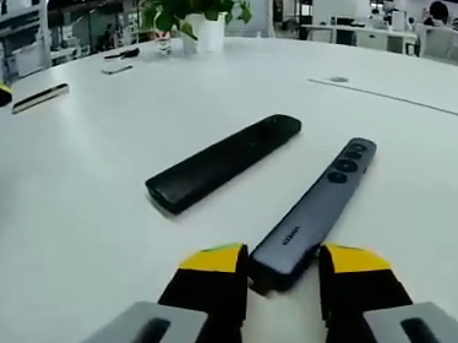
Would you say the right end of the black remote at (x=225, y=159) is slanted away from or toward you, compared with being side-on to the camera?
away from me
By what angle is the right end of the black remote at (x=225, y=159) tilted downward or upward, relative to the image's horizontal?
upward by 31 degrees
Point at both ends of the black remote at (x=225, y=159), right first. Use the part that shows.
(x=296, y=116) and (x=155, y=203)
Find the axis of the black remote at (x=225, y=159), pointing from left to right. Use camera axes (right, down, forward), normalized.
x=0.70, y=-0.46, z=0.55
